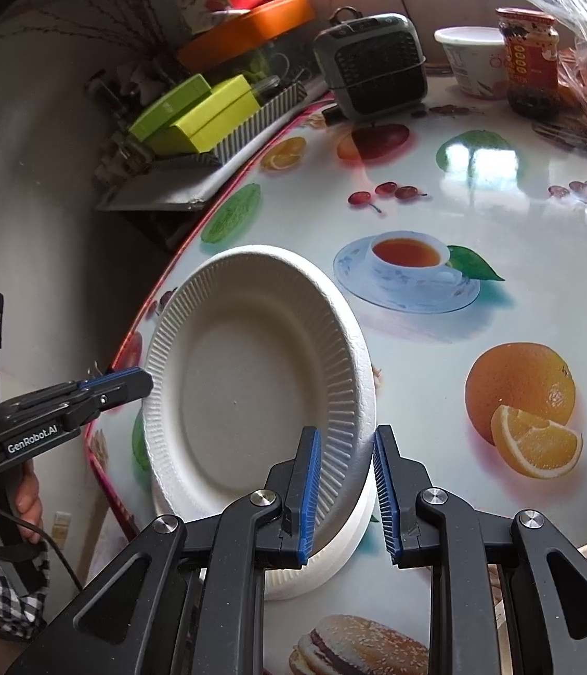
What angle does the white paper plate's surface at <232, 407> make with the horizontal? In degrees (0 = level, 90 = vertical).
12°
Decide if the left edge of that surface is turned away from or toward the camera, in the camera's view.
away
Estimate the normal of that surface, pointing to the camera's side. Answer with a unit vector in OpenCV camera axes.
(-0.55, -0.22, -0.81)
